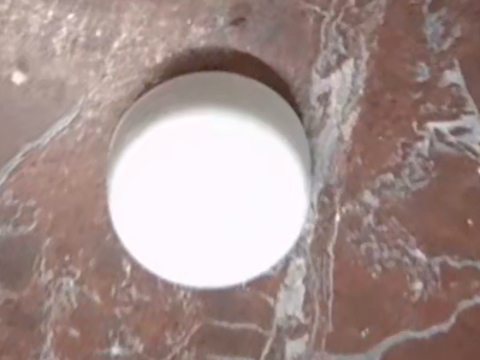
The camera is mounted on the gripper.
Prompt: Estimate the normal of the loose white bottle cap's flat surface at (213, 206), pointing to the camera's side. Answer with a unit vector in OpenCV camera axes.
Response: x=0.03, y=0.52, z=-0.86

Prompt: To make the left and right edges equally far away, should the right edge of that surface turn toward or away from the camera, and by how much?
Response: 0°

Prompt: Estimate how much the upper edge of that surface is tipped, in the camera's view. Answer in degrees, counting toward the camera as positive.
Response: 33

